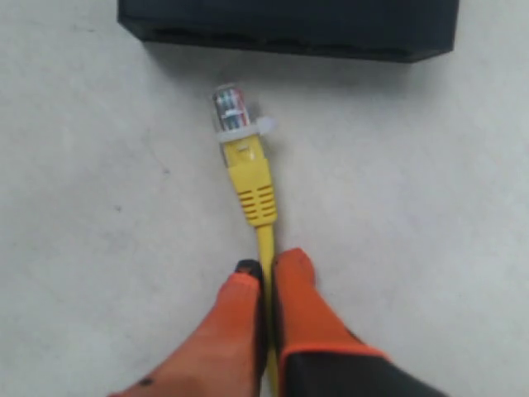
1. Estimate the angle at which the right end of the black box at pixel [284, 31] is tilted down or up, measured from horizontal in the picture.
2 degrees down
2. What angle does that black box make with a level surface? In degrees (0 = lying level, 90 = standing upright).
4 degrees
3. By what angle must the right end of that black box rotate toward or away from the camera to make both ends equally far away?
Turn it 3 degrees toward the camera
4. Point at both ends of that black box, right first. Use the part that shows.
[454, 35] and [119, 26]
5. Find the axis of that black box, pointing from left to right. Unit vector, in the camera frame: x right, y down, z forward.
x=1.00, y=0.02, z=0.02
